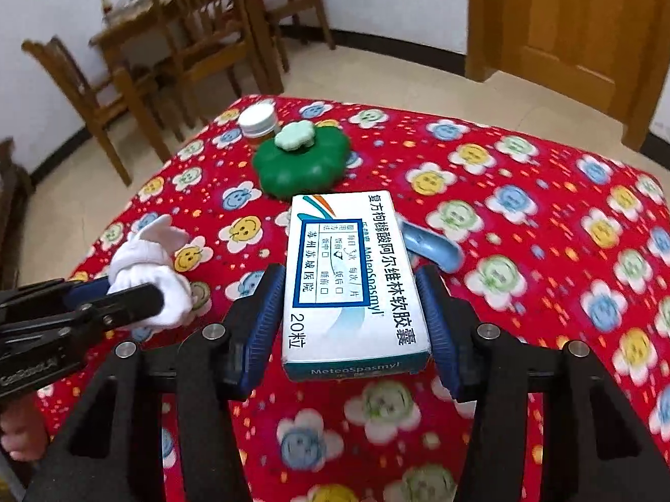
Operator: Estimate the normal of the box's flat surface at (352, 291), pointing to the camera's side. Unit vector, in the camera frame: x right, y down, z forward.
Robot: x=-0.01, y=-0.66, z=-0.75
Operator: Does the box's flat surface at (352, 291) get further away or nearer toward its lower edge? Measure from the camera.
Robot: nearer
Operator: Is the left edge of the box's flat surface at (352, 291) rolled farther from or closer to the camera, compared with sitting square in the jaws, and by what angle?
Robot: 2° closer
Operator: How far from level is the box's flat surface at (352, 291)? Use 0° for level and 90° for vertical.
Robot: 13°
